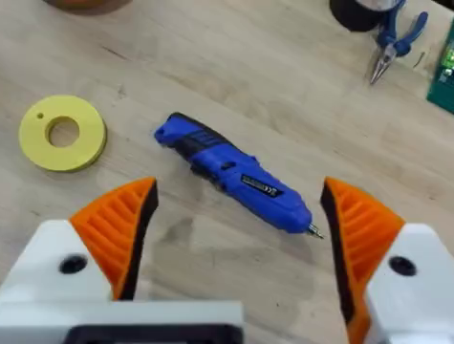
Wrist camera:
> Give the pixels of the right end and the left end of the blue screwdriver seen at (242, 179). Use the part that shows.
(321, 241) and (165, 119)
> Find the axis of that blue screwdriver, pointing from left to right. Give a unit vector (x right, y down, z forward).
x=0.79, y=0.61, z=-0.04
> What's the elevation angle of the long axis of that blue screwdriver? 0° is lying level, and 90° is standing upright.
3 degrees
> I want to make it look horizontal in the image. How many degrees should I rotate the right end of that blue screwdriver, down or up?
turn it 38 degrees up
